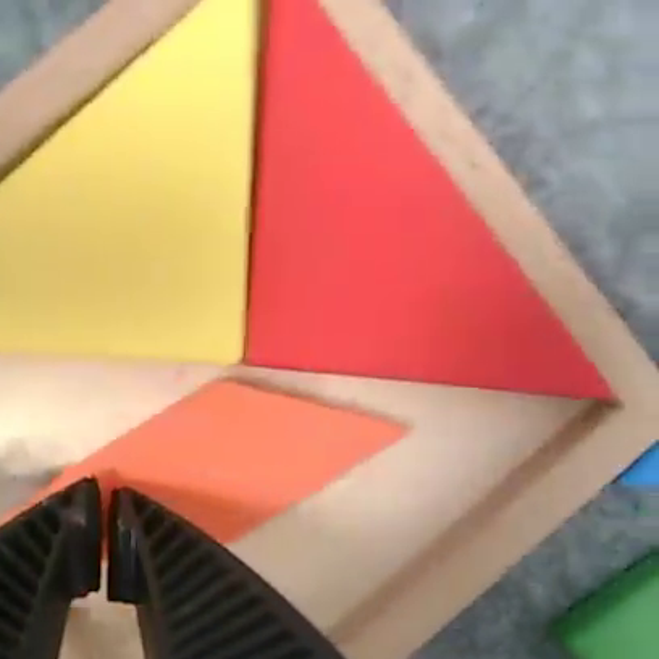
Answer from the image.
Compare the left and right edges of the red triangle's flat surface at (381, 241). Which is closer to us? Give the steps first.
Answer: Normal (right, down, forward): [0.34, -0.03, -0.94]
Result: Left
